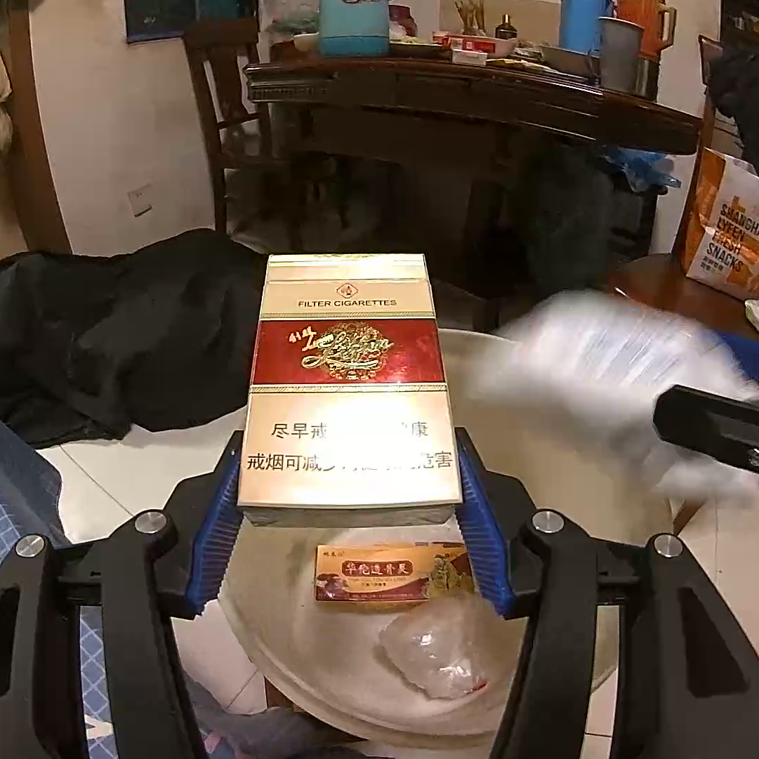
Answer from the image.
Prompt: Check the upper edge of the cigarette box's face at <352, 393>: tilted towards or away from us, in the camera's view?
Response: away

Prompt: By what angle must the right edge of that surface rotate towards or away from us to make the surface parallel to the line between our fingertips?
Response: 0°

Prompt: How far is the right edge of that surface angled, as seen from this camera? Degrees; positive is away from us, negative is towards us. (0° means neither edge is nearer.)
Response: 1

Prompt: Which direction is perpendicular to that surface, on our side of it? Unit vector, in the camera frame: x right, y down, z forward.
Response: [0.06, -0.52, -0.85]

